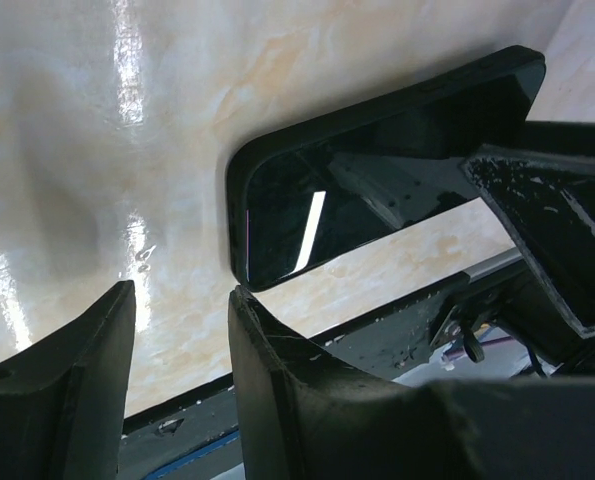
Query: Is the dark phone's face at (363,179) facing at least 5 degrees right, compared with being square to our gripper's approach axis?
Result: Yep
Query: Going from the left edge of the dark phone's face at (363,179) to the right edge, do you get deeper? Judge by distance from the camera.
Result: Yep
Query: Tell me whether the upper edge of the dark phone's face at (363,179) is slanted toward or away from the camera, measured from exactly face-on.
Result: Toward
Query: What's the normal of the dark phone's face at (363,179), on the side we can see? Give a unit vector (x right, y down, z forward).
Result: [0.59, 0.59, -0.55]
